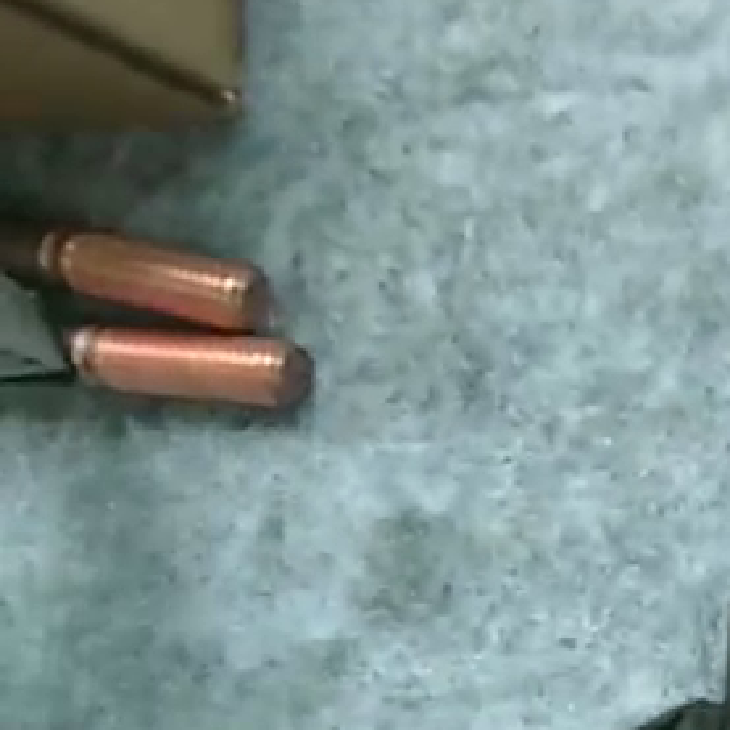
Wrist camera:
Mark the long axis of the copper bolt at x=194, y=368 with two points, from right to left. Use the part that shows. x=312, y=379 and x=68, y=357
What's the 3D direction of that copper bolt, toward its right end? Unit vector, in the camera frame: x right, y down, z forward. [0.86, 0.06, -0.50]
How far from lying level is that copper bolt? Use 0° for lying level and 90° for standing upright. 6 degrees
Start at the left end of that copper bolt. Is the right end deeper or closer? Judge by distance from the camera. closer
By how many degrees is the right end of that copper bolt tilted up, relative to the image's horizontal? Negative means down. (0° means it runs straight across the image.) -5
